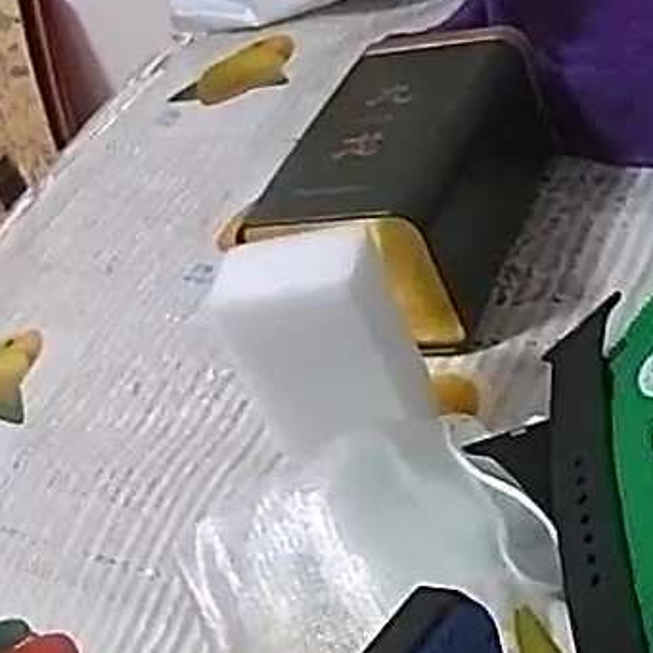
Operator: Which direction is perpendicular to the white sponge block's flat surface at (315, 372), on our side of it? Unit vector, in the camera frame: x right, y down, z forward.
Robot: x=-0.28, y=0.66, z=-0.70
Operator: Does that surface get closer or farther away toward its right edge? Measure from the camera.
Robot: Closer
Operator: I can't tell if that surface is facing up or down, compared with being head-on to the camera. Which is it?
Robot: Down
